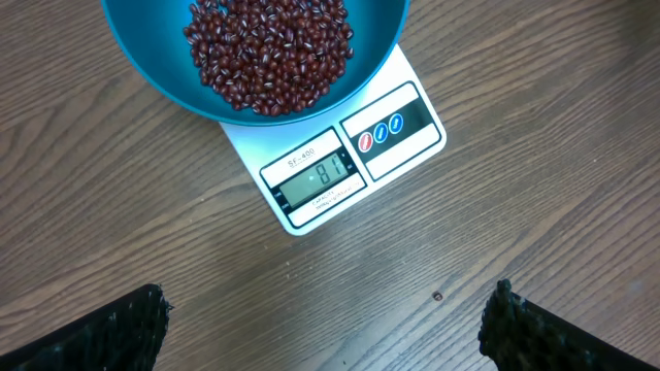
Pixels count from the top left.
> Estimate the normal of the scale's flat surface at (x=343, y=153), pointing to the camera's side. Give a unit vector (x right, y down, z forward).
x=0.13, y=0.09, z=-0.99
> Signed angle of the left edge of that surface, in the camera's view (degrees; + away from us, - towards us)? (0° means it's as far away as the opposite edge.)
-10
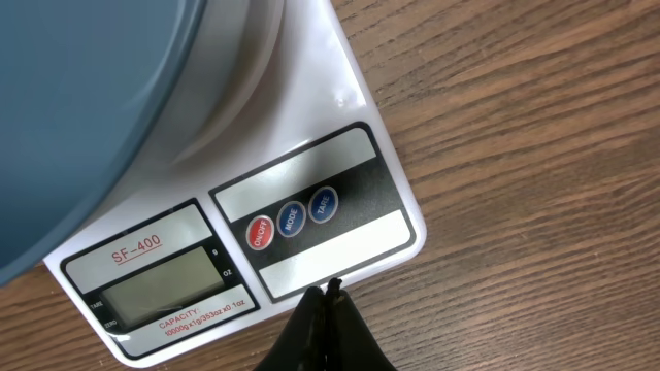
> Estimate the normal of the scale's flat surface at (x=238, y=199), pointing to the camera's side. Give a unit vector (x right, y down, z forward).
x=0.00, y=0.23, z=-0.97
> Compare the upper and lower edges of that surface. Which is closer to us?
The upper edge
